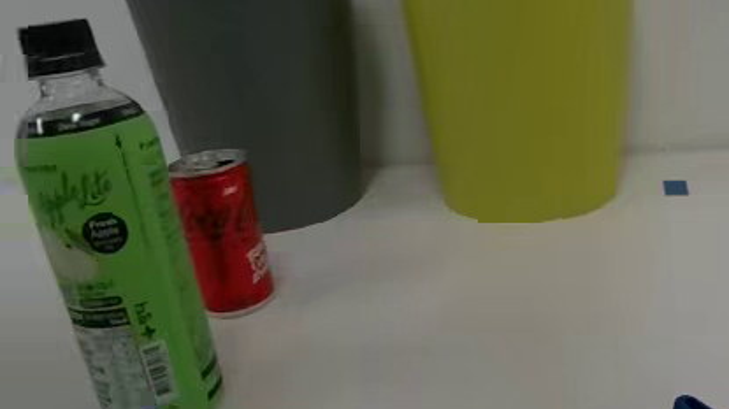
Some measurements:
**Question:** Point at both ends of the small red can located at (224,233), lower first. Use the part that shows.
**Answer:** (244,312) and (204,152)

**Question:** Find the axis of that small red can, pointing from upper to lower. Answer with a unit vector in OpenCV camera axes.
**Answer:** [0.16, 0.94, 0.32]

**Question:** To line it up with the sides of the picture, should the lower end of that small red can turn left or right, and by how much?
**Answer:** Turn it 14° left.

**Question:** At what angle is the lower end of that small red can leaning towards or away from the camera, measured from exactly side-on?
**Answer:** 19° away.

